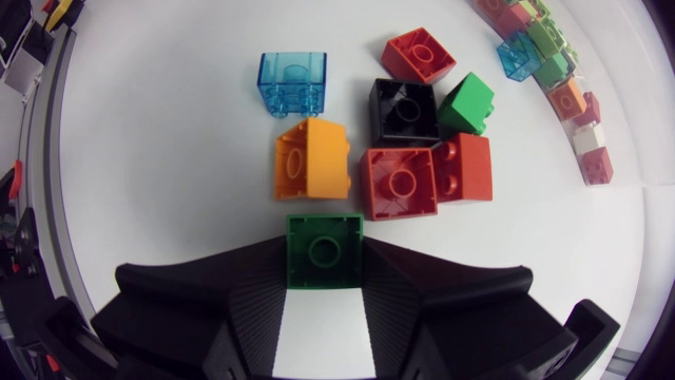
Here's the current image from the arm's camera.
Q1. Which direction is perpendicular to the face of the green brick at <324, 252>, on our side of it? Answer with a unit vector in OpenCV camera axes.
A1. [0.04, -0.05, -1.00]

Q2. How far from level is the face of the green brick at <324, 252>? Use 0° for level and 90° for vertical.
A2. 5°.

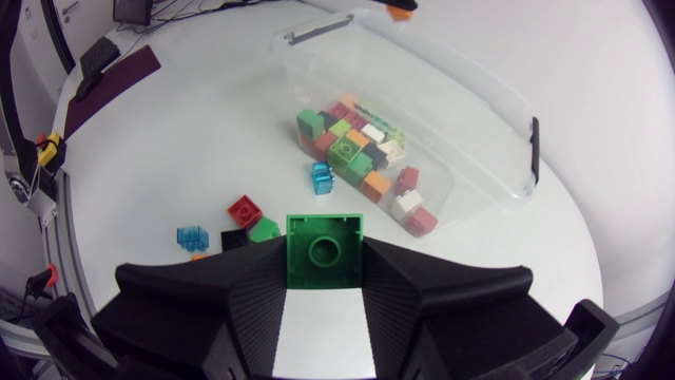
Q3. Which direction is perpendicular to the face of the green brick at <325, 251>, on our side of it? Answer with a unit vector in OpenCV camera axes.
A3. [0.07, -0.16, -0.98]

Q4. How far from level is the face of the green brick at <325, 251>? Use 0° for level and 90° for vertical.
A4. 20°.

